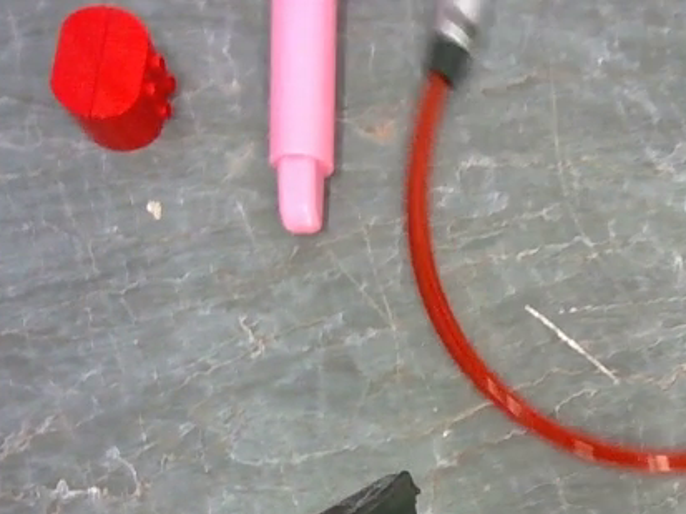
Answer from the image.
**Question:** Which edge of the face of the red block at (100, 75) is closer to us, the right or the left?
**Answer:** Right

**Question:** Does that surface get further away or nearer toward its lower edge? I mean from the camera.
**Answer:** Nearer

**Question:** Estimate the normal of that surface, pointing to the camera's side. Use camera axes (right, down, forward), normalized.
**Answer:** (-0.11, -0.37, -0.92)

